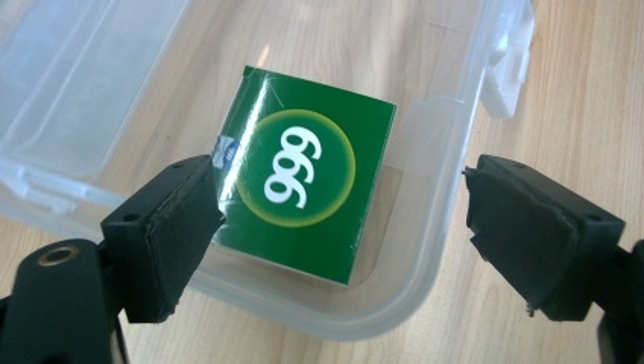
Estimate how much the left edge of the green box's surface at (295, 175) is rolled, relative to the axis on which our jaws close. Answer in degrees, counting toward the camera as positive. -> -1
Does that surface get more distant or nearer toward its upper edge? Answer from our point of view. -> more distant
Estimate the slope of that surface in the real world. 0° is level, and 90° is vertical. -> 1 deg
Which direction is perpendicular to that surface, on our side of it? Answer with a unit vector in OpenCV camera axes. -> (-0.03, -0.23, -0.97)
